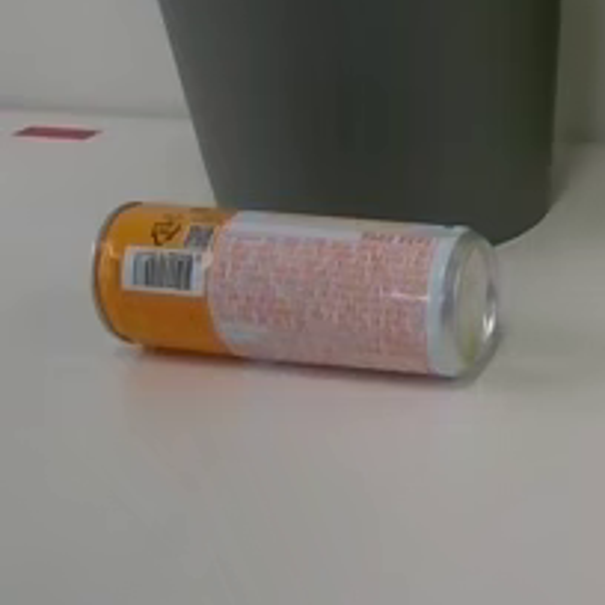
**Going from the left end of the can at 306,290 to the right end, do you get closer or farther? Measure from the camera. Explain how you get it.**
Ends: right 498,312; left 92,266
Axis, left to right (right, down, forward): x=0.89, y=0.09, z=-0.45
Result: Closer

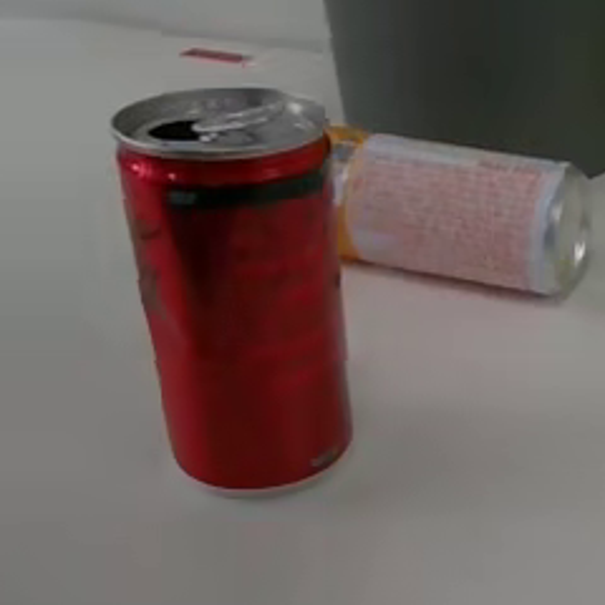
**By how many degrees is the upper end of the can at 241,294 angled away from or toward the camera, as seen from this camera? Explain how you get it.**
Ends: upper 216,88; lower 265,492
Axis, lower to upper (right, down, forward): x=-0.07, y=-0.88, z=-0.47
Result: 28° toward

